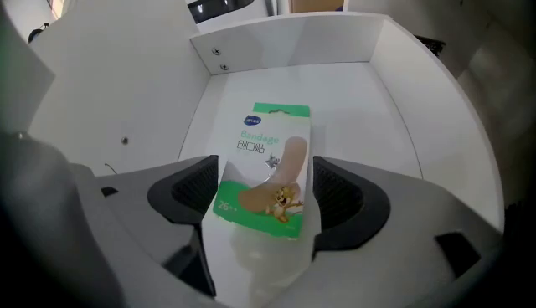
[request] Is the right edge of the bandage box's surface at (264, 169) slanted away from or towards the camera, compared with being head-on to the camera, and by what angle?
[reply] Towards by 10°.
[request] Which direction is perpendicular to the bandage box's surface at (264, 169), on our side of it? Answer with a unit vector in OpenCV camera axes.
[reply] (-0.15, -0.20, -0.97)
